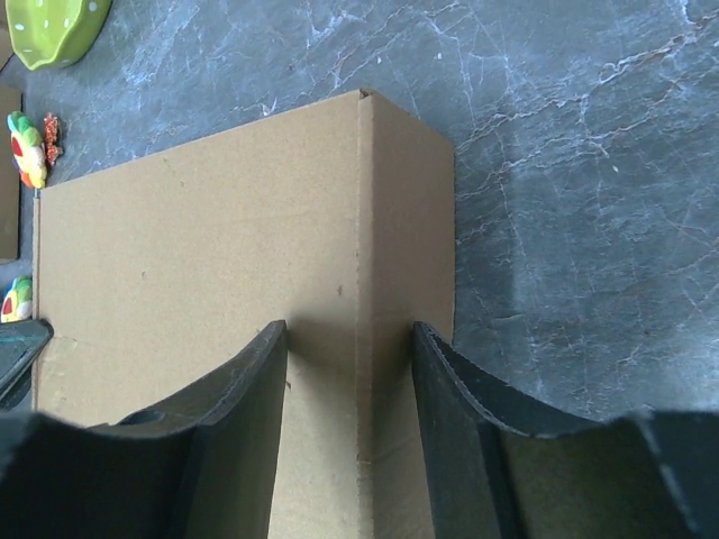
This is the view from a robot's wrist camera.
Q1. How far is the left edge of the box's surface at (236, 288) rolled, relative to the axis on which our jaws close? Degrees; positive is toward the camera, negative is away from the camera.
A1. -36

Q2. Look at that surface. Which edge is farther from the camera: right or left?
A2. Left.

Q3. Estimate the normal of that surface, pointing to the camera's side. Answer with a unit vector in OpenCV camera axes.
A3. (-0.59, -0.02, -0.81)

